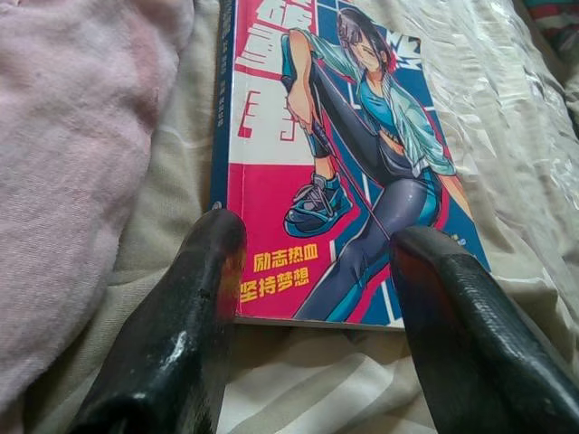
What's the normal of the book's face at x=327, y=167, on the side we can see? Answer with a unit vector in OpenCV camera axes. [0.51, -0.39, -0.77]
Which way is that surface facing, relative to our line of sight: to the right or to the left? Right.
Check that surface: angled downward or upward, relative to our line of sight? Up.
